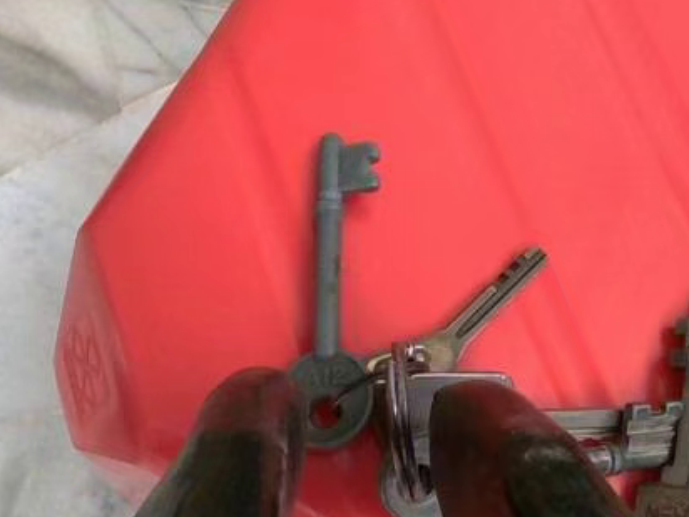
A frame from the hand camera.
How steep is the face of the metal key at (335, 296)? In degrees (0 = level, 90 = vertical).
4 deg
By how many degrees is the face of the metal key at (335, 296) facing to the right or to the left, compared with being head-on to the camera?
Right by 1 deg
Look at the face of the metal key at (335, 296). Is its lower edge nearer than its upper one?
Yes
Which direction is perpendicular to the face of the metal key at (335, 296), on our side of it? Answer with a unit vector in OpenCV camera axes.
x=0.02, y=-0.45, z=-0.89
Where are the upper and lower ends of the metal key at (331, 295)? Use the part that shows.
(333, 134) and (328, 447)
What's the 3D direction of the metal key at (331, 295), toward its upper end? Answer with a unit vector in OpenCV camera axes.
x=0.01, y=-0.90, z=0.44
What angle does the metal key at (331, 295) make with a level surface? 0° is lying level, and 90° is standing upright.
1 deg
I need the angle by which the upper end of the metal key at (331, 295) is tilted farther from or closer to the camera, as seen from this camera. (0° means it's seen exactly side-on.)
Farther by 24 deg
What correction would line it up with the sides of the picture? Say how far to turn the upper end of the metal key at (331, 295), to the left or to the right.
Turn it left by 1 deg
